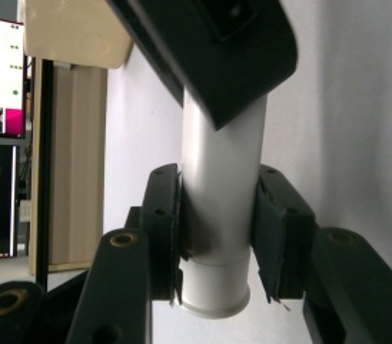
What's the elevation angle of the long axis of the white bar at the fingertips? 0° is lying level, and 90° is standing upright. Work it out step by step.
Ends: upper x=228, y=92; lower x=209, y=317
Axis, lower to upper (right, down, forward): x=0.05, y=-0.95, z=-0.31
Up: x=-0.89, y=-0.01, z=-0.46
Result: 6 degrees.

